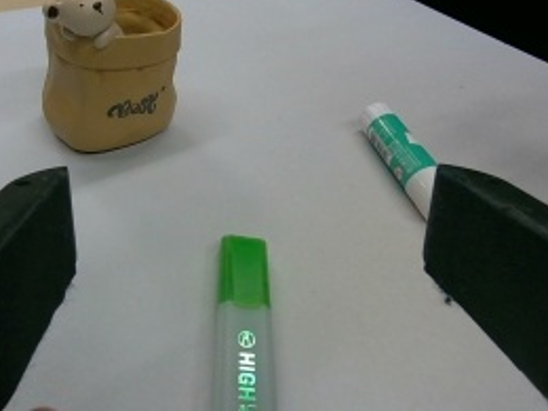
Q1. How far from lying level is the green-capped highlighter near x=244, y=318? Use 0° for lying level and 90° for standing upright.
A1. 0 degrees

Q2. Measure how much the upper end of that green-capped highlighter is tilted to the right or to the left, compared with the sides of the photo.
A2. 1 degree to the left

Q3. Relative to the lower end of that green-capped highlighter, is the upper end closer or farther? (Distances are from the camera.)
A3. farther

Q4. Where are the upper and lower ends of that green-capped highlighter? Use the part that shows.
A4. x=242, y=237 and x=246, y=410

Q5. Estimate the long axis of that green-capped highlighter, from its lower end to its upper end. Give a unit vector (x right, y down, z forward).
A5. x=-0.07, y=-0.72, z=0.69

